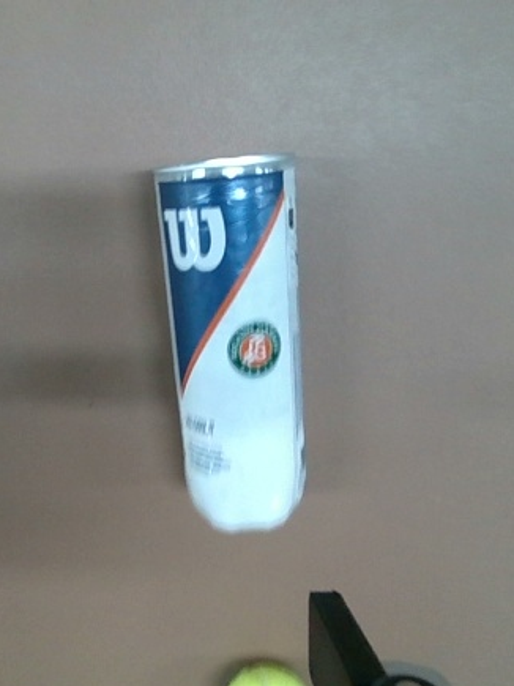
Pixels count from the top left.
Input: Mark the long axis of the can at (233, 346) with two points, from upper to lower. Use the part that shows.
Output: (216, 158) and (249, 530)
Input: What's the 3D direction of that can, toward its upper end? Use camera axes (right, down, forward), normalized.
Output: [-0.07, -0.94, -0.33]
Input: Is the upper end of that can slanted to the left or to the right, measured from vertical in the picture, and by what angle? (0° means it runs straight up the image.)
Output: 5 deg to the left
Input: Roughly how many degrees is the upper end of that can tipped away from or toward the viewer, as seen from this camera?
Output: 21 deg toward the viewer
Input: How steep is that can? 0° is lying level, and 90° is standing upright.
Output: 1 deg
